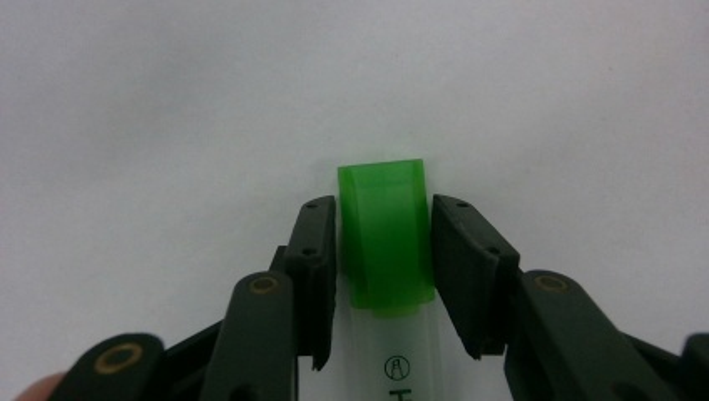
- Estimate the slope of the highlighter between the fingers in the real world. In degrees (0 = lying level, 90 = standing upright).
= 1 deg.
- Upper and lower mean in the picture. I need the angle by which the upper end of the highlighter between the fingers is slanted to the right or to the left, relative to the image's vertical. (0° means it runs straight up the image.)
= 4 deg left.
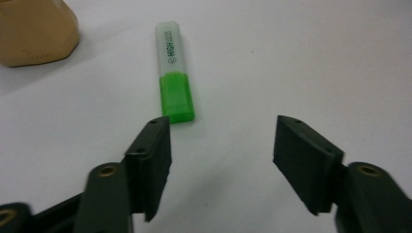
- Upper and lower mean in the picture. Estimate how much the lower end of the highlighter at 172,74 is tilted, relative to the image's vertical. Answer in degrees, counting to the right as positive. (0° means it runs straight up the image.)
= 10
